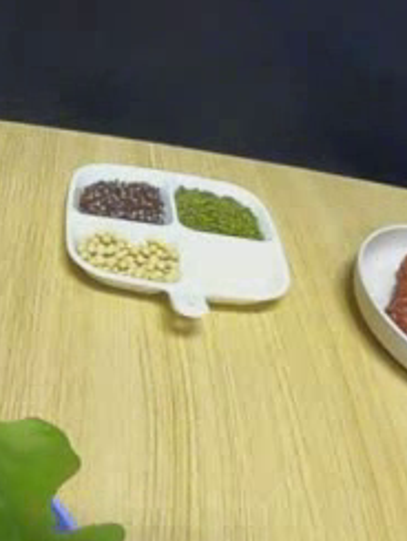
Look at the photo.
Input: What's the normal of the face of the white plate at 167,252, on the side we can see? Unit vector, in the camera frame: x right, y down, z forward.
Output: x=0.24, y=-0.79, z=-0.56
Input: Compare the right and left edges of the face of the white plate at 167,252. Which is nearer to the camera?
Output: the left edge
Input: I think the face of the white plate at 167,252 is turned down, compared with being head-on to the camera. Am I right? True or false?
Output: false
